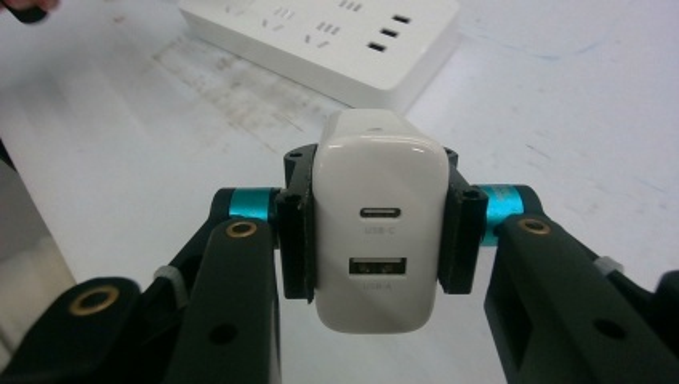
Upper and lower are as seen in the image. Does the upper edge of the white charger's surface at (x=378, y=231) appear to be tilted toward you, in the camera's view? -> yes
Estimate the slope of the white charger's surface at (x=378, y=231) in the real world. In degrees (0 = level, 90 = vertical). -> 45°
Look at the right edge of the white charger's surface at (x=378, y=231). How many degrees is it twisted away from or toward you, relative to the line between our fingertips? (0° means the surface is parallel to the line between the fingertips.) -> toward by 2°
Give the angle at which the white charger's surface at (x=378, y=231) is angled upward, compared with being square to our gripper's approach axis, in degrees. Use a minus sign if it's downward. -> 2
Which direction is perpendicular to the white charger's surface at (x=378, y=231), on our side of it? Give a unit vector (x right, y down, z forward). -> (-0.03, 0.28, -0.96)
